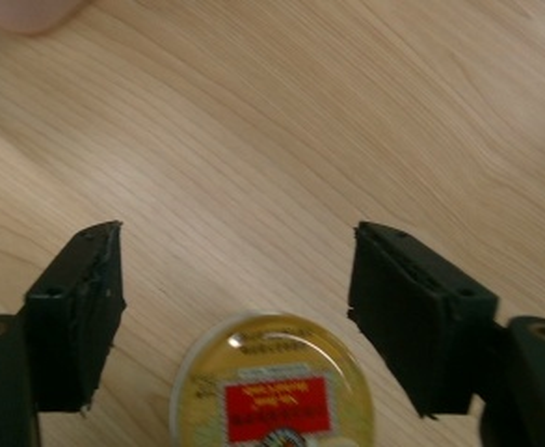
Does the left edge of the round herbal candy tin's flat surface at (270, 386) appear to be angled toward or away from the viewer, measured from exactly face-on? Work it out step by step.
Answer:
Normal (right, down, forward): (0.32, -0.21, -0.92)
Result: toward
